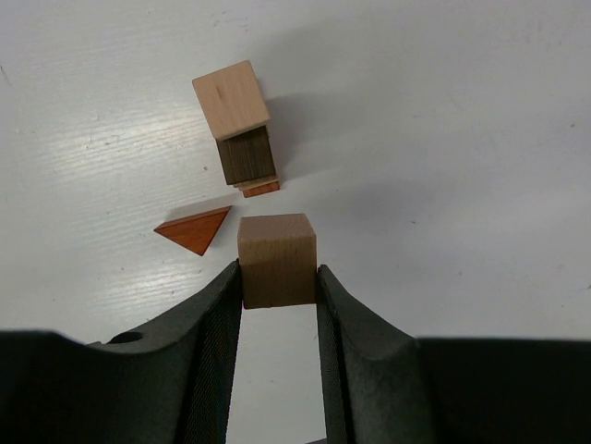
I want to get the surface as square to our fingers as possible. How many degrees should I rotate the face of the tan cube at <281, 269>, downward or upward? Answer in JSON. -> {"turn": "down", "degrees": 32}
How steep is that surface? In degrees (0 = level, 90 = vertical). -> 7°
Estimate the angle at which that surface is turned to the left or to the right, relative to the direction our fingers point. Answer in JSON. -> {"direction": "right", "degrees": 7}
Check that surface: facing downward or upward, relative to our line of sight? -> down
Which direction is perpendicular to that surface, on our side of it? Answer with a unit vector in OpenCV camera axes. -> (0.09, 0.31, -0.95)
